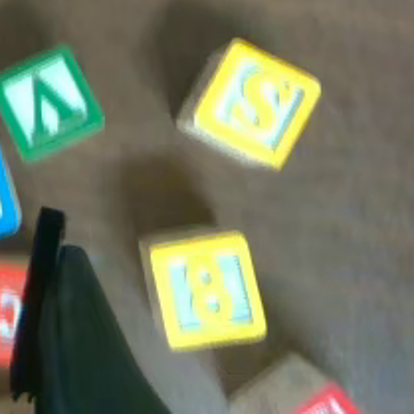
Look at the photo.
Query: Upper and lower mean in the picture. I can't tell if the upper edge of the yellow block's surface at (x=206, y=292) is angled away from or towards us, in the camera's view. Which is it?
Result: towards us
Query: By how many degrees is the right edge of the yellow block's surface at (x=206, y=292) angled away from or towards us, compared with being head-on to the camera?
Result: 11 degrees away from us
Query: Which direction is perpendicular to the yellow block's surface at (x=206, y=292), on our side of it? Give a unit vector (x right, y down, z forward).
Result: (0.19, 0.13, -0.97)
